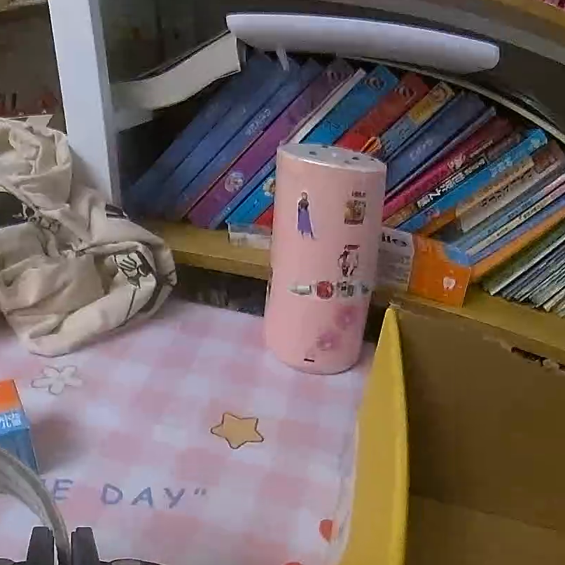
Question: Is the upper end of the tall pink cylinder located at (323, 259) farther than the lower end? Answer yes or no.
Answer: No.

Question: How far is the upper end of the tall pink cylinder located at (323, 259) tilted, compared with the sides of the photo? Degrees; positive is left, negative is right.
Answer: -6

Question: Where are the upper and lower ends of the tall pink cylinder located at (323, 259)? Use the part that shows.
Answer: (332, 146) and (307, 372)

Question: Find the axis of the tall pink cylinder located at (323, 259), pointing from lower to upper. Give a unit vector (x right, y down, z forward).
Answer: (0.11, -0.91, -0.41)

